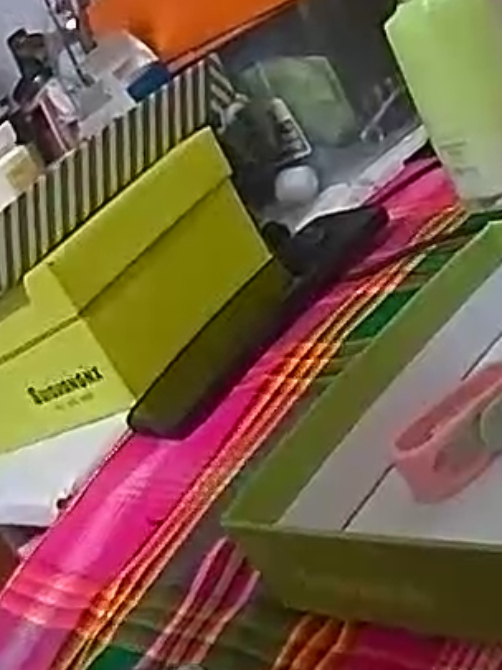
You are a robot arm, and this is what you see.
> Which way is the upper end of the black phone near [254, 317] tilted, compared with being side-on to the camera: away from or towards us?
away
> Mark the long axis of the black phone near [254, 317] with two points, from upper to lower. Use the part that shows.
[376, 201] and [141, 441]
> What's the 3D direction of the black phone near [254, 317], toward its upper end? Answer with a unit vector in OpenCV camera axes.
[0.68, -0.66, 0.32]
